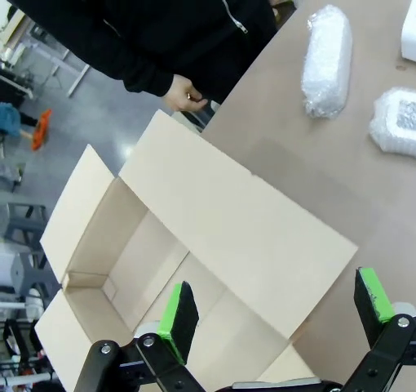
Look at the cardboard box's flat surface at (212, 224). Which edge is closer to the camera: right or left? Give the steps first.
Normal (right, down, forward): x=-0.53, y=-0.20, z=-0.82
Result: right
